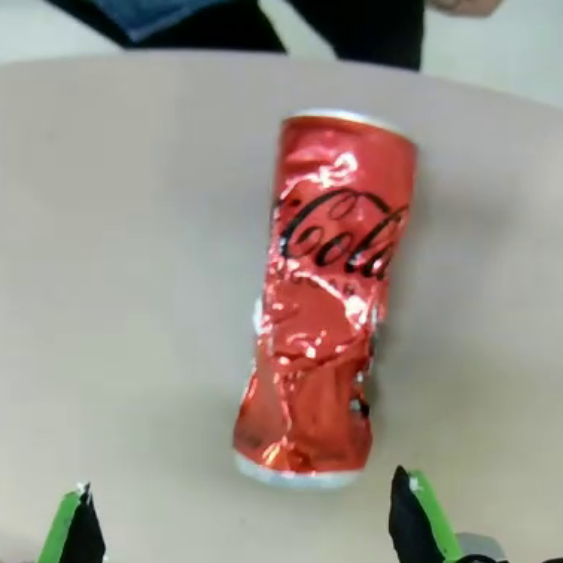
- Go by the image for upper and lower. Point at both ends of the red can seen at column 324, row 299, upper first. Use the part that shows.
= column 353, row 113 and column 288, row 485
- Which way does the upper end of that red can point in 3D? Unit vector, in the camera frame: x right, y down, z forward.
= (0.16, -0.98, -0.07)
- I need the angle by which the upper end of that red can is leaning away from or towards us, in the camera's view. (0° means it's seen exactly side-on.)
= towards by 6 degrees
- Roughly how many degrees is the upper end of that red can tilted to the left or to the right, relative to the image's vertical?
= right by 10 degrees
